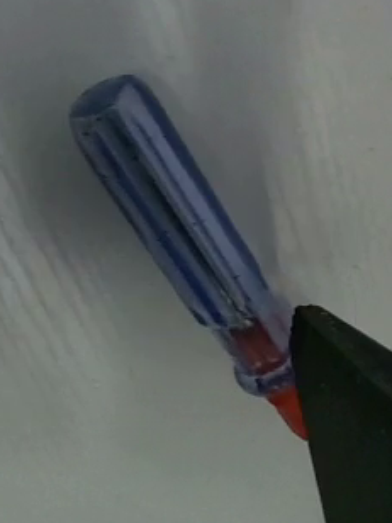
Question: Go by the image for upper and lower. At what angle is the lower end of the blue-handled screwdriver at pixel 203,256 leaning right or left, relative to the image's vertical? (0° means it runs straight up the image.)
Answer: 32° right

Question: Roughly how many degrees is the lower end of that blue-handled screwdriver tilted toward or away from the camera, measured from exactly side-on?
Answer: 30° away from the camera

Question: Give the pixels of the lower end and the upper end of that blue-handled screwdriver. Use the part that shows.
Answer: 312,435 and 96,83

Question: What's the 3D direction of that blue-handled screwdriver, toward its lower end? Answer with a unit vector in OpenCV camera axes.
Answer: (0.47, 0.76, 0.46)

